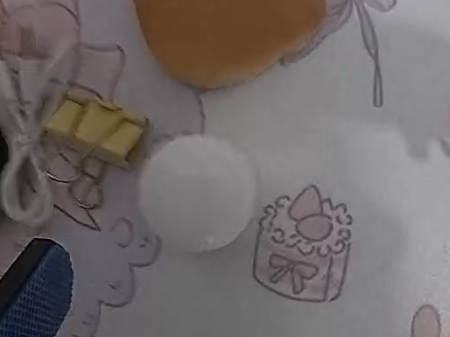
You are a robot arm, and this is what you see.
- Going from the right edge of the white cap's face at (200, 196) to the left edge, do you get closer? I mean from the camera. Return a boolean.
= false
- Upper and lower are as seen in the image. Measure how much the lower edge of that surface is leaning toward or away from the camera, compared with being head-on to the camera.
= 7 degrees away from the camera
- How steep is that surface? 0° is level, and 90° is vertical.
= 6 degrees
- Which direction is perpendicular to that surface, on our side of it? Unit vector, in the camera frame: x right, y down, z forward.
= x=-0.09, y=0.06, z=-0.99
